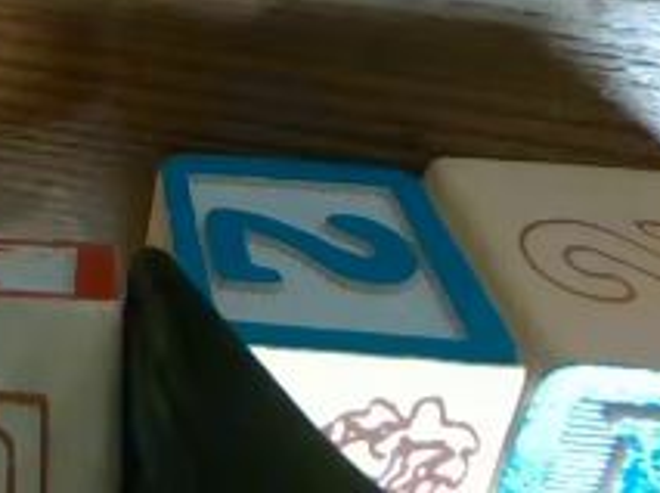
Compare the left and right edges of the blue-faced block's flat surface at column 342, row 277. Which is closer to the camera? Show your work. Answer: Normal (right, down, forward): (0.21, -0.83, -0.52)
Result: Left
